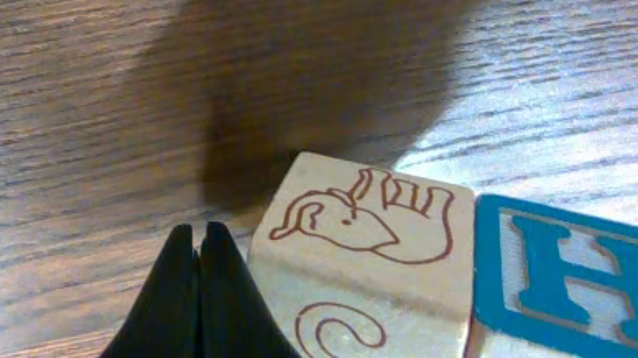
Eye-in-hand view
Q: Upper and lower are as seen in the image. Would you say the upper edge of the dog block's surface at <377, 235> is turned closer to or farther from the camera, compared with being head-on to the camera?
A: farther from the camera
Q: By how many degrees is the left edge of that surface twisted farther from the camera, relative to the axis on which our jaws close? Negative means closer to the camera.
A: 2
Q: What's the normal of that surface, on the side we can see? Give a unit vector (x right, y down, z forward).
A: (0.10, -0.73, -0.67)
